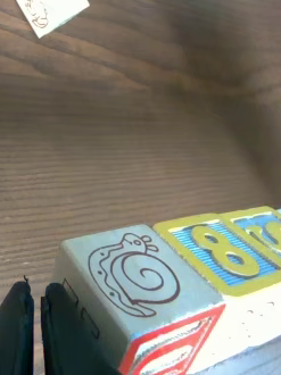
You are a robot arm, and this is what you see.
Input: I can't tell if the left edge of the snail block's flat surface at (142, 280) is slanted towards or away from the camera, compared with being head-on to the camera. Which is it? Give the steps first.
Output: Normal (right, down, forward): (0.30, -0.81, -0.50)
Result: towards
